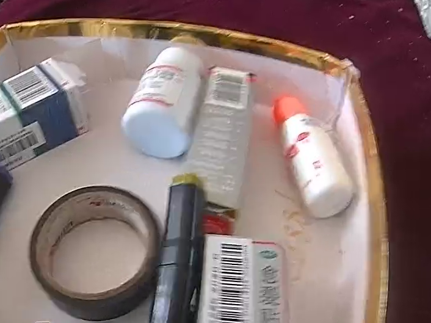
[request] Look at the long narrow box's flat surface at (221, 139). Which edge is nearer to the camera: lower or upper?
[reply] The lower edge.
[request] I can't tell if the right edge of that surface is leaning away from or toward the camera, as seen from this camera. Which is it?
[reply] Away from the camera.
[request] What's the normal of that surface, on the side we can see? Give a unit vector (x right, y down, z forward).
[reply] (0.13, -0.63, -0.77)
